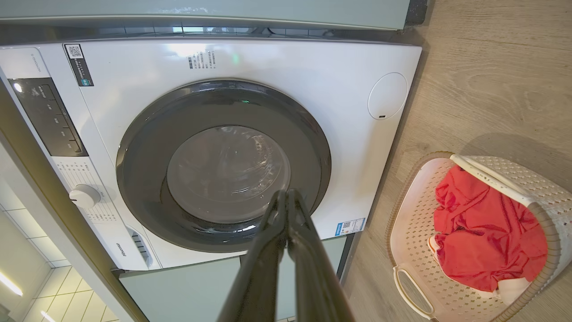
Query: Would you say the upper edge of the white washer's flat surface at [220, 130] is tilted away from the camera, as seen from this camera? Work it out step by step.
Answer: Normal (right, down, forward): [0.23, 0.50, -0.83]
Result: No.
